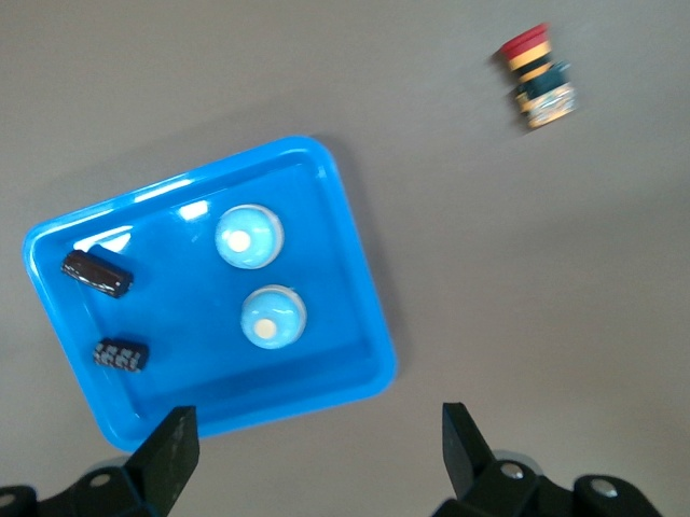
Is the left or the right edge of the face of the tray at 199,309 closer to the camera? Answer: right
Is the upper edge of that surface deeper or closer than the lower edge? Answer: closer
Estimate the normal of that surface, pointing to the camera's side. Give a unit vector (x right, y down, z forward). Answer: x=-0.08, y=0.20, z=-0.98
